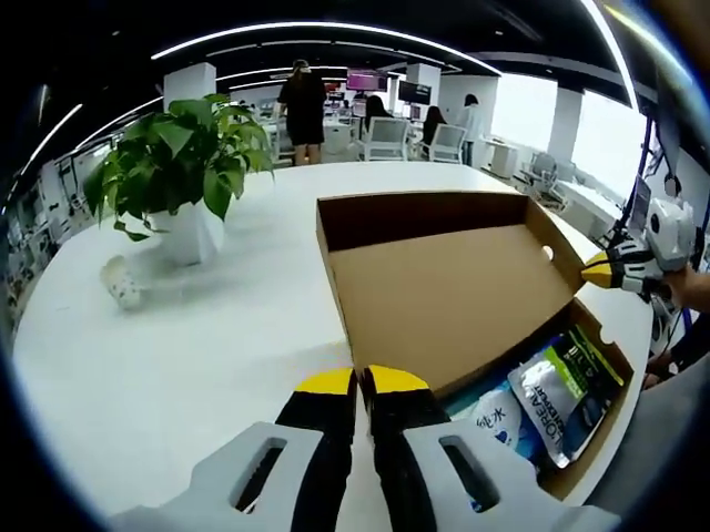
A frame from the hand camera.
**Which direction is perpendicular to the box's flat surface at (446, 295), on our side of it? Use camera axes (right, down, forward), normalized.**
x=0.10, y=-0.57, z=-0.82

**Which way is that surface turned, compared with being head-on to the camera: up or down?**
Up.

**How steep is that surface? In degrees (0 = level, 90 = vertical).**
17 deg.

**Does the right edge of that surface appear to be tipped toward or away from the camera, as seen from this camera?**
Away.

